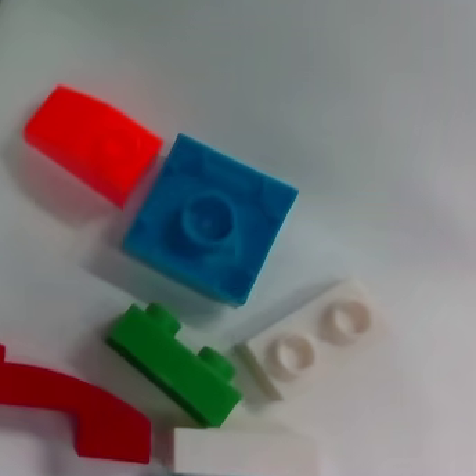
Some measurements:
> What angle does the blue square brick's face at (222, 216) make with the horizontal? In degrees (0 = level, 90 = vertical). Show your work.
Normal (right, down, forward): (0.18, -0.21, -0.96)
Up: (0.21, -0.20, -0.96)
Result: 2 deg
